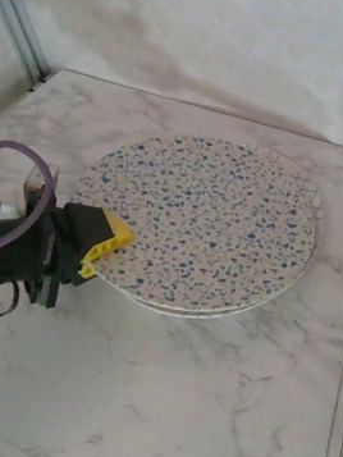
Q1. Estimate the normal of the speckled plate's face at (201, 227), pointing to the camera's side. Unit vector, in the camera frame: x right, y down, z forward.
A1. x=0.05, y=-0.68, z=-0.73

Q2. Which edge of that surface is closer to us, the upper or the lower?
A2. The lower edge

